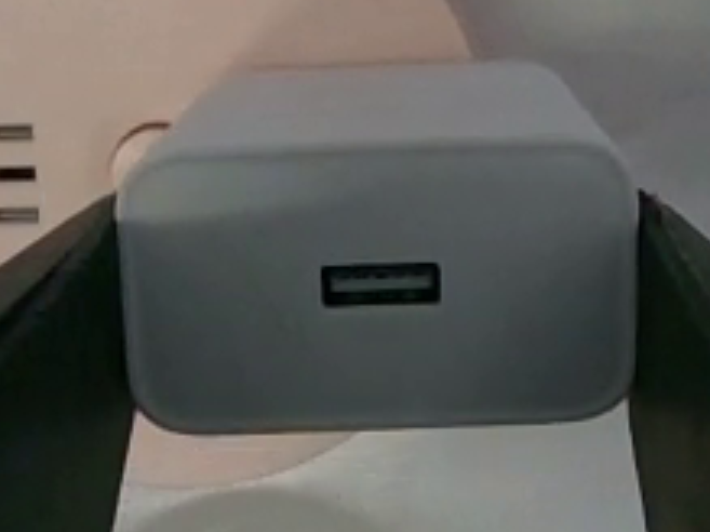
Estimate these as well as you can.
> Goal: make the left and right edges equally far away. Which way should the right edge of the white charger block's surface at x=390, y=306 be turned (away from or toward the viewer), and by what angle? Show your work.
Normal (right, down, forward): [-0.02, 0.30, -0.95]
Result: 0°
